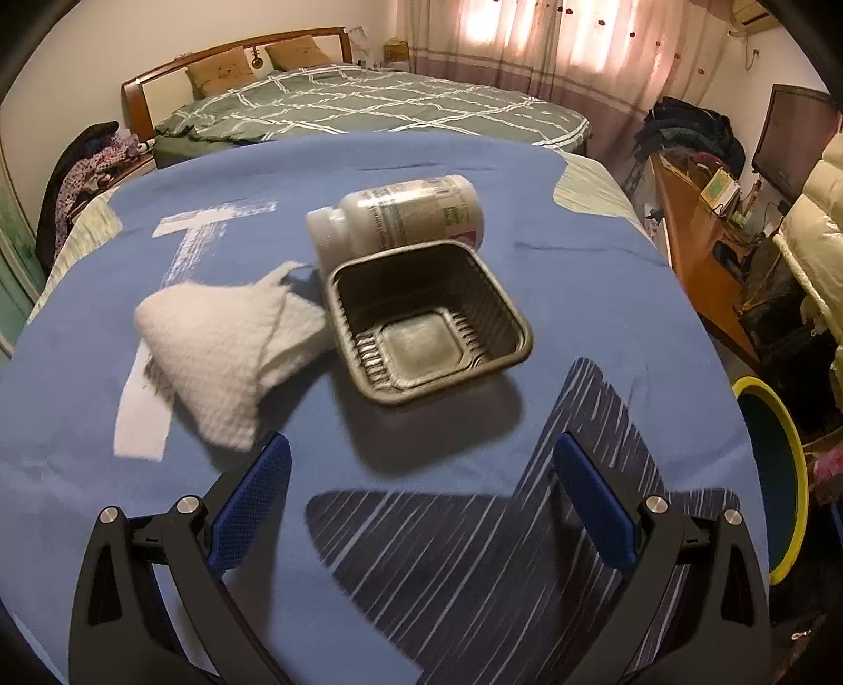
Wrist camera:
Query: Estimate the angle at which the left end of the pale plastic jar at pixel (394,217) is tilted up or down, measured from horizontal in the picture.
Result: Down by 13 degrees
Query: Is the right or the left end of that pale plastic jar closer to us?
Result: The left end
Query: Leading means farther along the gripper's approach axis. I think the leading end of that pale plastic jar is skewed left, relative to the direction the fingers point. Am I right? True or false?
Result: False
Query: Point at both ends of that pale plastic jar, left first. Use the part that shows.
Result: (310,240) and (480,201)
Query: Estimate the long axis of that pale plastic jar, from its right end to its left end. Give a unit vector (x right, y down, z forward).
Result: [-0.93, 0.30, -0.20]
